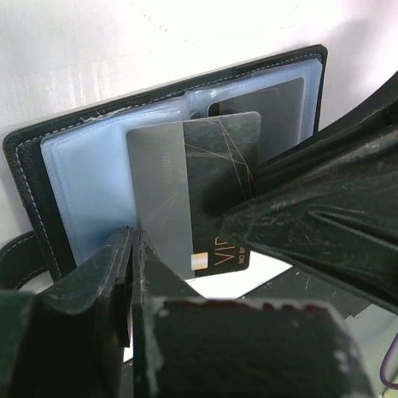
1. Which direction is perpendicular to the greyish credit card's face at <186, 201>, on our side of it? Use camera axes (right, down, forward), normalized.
x=0.37, y=0.44, z=-0.81
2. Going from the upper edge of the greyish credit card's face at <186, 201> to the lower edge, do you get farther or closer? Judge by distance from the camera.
Farther
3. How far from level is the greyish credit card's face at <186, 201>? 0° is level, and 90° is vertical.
15°
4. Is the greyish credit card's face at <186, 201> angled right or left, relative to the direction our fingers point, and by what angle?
16° right
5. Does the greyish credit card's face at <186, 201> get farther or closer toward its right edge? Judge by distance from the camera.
Farther
